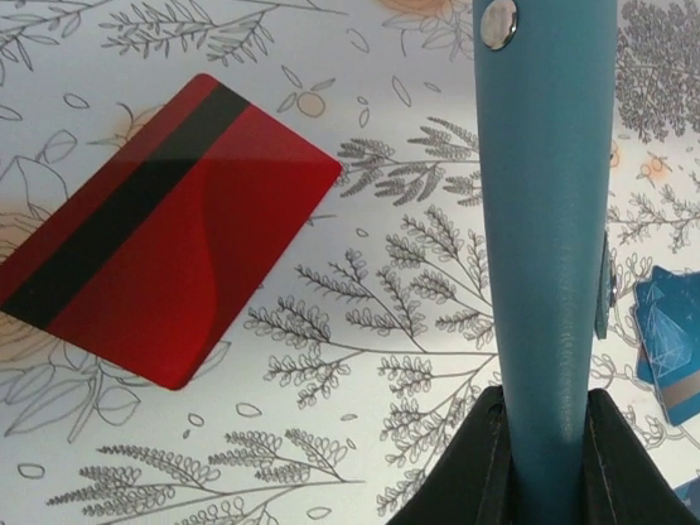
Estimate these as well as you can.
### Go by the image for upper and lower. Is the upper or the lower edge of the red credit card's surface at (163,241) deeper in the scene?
the upper edge

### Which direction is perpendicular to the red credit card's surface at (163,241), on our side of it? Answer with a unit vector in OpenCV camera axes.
x=0.22, y=-0.19, z=-0.96

